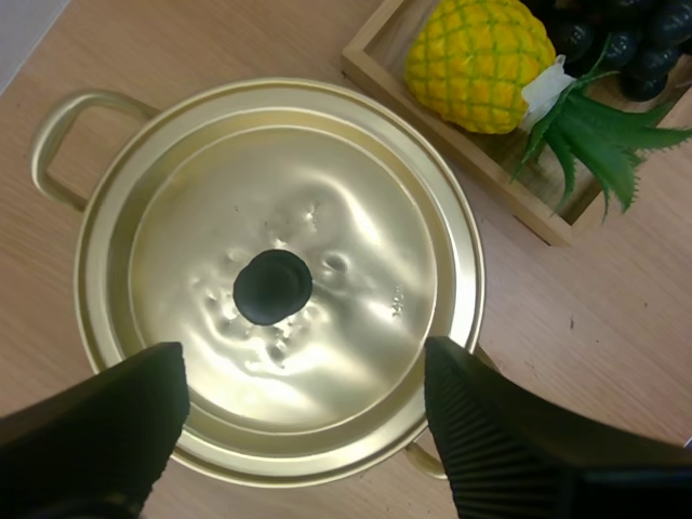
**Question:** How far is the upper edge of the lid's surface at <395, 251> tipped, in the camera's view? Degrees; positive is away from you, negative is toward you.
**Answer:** -1

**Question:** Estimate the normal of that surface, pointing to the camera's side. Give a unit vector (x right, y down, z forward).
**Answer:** x=-0.02, y=0.03, z=-1.00

